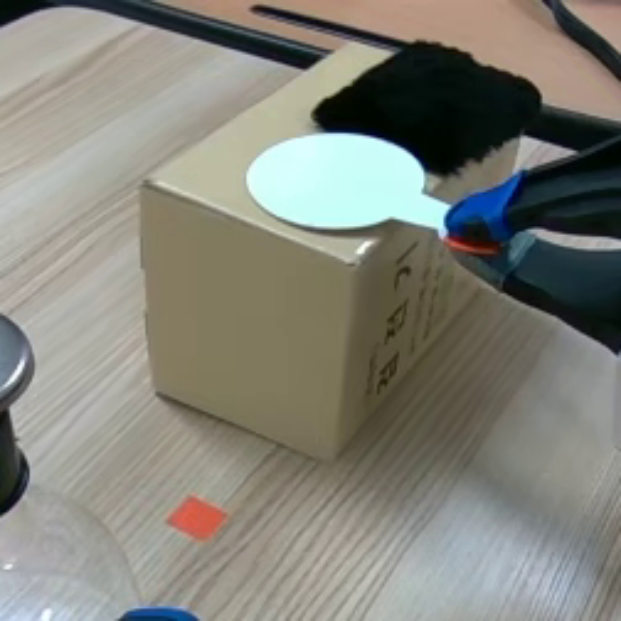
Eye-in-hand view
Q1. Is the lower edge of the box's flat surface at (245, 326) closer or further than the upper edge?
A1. further

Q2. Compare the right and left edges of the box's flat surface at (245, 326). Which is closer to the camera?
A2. right

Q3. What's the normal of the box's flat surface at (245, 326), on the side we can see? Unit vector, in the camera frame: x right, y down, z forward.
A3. (-0.48, 0.43, -0.76)

